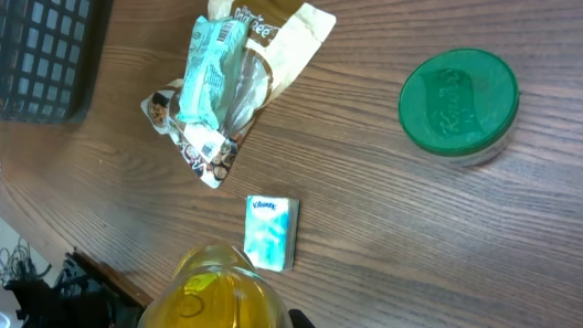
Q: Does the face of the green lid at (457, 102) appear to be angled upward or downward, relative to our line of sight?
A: up
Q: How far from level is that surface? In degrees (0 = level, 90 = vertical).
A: 0°
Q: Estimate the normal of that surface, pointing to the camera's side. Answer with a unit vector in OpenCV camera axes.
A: x=-0.47, y=-0.11, z=-0.88
